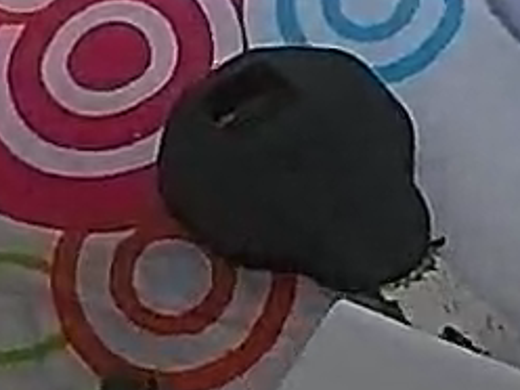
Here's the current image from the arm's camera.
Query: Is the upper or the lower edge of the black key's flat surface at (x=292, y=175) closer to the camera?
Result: lower
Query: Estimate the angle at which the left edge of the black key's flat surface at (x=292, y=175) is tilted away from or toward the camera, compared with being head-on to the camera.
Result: 9 degrees away
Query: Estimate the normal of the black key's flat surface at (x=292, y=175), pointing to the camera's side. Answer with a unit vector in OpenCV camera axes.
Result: x=-0.15, y=-0.55, z=-0.82
